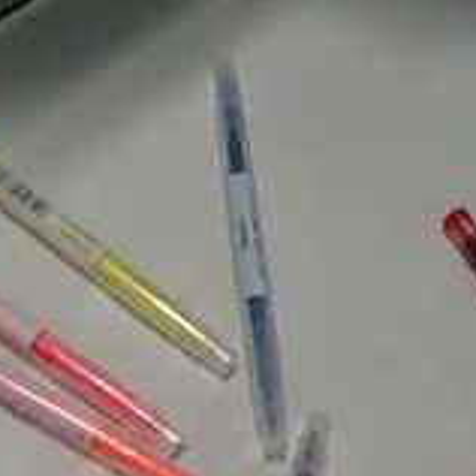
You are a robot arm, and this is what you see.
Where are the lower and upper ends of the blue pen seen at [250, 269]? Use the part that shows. [277, 459] and [223, 67]
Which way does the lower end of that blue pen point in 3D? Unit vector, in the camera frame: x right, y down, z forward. x=0.11, y=0.82, z=-0.56
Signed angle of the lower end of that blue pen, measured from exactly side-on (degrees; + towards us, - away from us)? 33
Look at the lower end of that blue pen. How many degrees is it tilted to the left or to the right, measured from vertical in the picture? right by 8 deg
